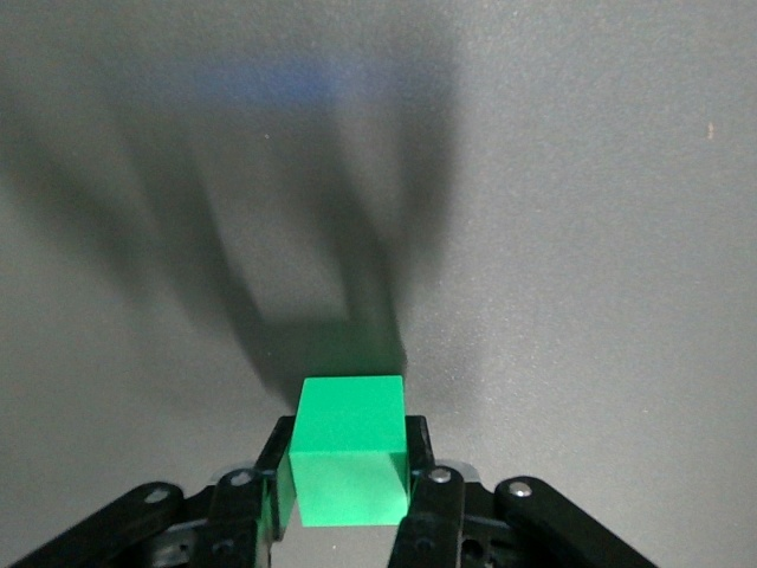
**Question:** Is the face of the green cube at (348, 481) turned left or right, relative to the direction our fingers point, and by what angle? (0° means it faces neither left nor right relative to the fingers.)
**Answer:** 0 degrees

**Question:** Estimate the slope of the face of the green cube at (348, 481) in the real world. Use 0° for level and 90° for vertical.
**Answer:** 6 degrees

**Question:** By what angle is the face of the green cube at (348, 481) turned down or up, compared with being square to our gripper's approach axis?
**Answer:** 18 degrees down

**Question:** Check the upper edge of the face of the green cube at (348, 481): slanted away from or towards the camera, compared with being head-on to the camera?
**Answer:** Towards the camera

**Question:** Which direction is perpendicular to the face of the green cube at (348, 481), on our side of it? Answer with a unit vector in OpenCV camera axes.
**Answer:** [-0.01, 0.38, -0.92]

